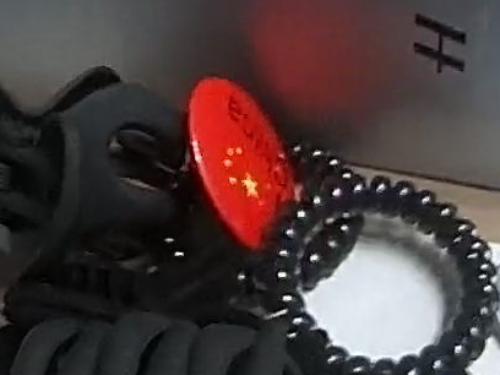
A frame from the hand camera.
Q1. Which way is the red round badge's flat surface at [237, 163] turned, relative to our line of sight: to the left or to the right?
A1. Right

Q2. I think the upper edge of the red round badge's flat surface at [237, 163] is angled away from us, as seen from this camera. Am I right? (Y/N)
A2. Y

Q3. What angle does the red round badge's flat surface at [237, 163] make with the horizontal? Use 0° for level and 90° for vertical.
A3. 59°

